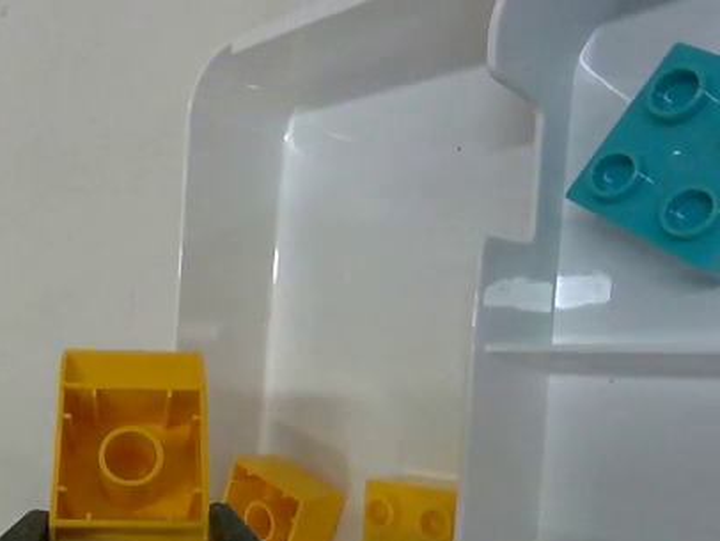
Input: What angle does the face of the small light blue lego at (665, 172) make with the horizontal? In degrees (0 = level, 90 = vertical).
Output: 5 deg
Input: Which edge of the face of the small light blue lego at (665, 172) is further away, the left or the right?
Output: the left edge
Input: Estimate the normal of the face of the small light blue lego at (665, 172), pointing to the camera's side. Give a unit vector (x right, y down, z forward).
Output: x=-0.64, y=-0.06, z=-0.76
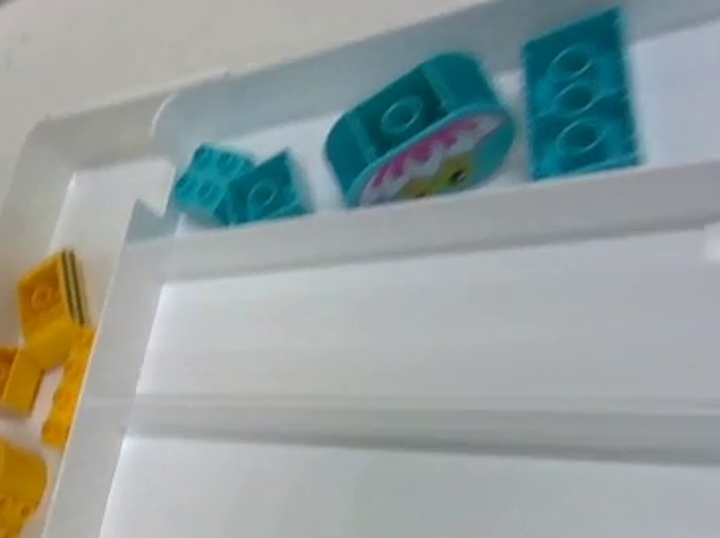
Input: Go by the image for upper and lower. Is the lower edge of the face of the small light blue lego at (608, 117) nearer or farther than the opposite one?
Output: nearer
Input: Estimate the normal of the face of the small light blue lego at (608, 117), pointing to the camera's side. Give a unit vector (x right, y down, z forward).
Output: x=-0.37, y=-0.47, z=-0.80
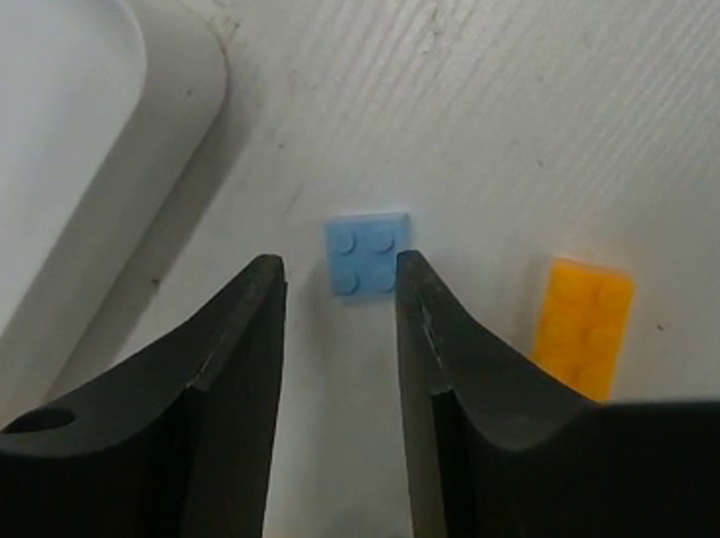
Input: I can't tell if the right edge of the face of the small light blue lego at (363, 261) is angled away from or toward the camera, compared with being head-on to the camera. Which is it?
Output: toward the camera
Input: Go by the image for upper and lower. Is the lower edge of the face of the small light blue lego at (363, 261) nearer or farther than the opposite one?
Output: farther
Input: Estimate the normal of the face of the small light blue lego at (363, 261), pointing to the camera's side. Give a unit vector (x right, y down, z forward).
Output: x=-0.22, y=0.17, z=-0.96
